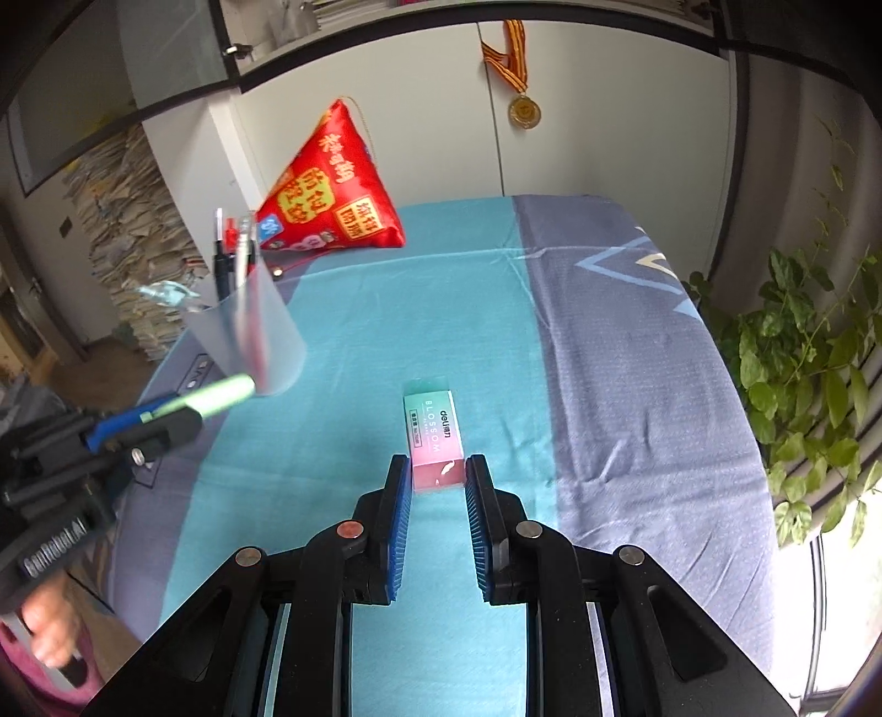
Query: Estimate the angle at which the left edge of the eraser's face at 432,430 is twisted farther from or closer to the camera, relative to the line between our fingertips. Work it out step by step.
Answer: Normal (right, down, forward): x=0.01, y=-0.68, z=-0.73
Line between the fingertips: x=1.00, y=0.00, z=0.01
Result: 0°
